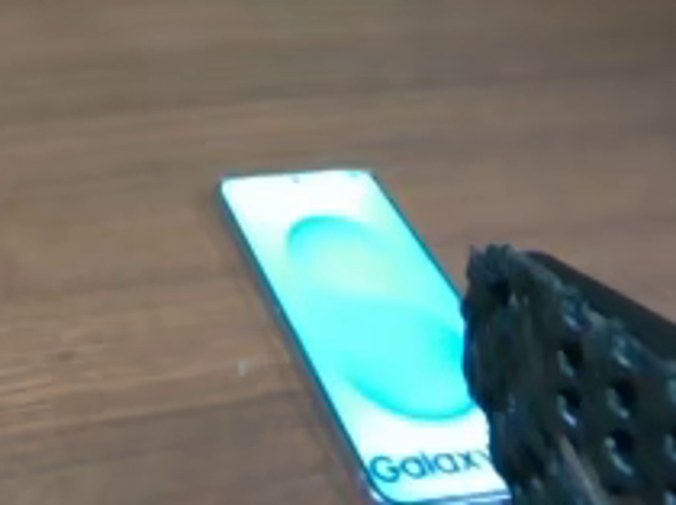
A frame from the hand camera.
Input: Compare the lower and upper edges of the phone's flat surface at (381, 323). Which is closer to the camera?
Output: lower
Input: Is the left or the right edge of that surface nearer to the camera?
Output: left
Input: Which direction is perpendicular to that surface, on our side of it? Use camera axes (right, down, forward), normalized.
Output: (0.21, -0.72, -0.66)
